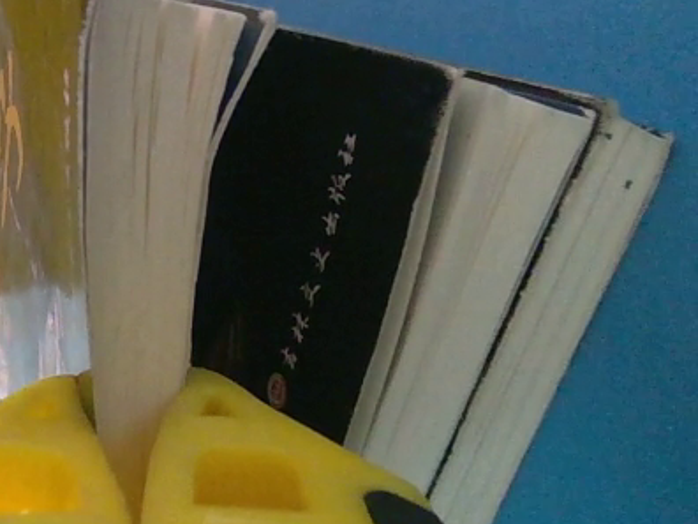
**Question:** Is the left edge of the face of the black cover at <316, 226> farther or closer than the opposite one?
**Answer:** Farther.

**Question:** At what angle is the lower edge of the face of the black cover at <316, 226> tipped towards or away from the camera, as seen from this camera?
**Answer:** 0°.

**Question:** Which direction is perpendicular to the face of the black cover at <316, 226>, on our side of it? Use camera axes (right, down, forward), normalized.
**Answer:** [-0.72, 0.03, -0.69]

